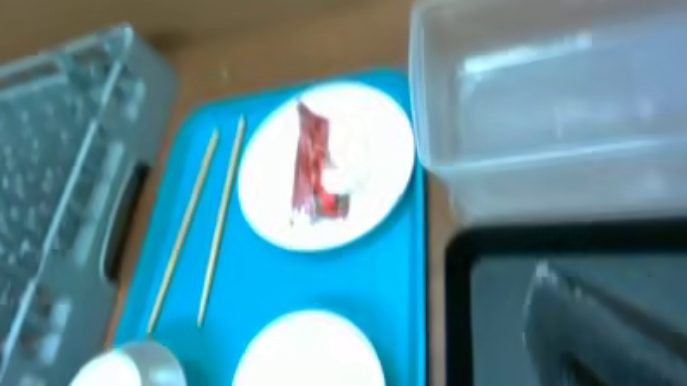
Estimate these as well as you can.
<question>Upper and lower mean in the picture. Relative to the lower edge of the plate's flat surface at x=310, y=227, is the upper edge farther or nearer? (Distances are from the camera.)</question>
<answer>Farther.</answer>
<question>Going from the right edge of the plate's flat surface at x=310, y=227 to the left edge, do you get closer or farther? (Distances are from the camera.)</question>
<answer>Farther.</answer>
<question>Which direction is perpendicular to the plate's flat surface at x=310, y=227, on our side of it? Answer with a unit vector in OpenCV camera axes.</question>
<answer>[-0.37, -0.44, -0.81]</answer>
